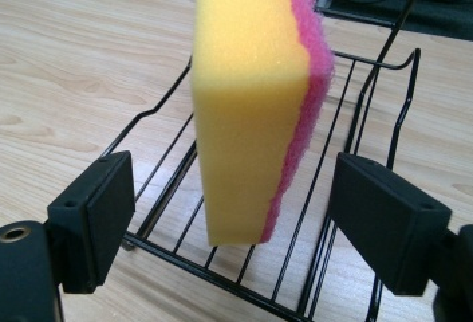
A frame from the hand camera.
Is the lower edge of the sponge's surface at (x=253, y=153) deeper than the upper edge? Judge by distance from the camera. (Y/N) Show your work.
Normal (right, down, forward): (0.00, 0.83, -0.56)
Result: Y
